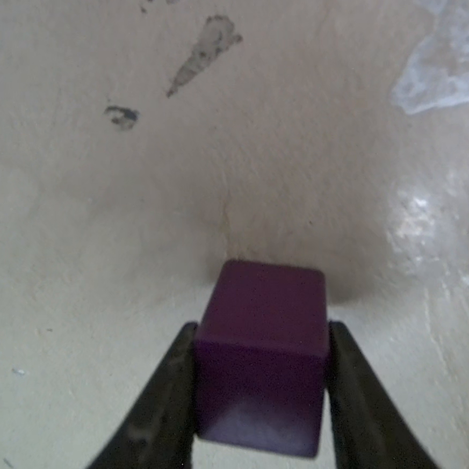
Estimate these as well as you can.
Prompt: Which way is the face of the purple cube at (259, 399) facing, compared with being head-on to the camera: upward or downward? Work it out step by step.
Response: Normal (right, down, forward): [-0.14, 0.42, -0.90]
Result: Downward

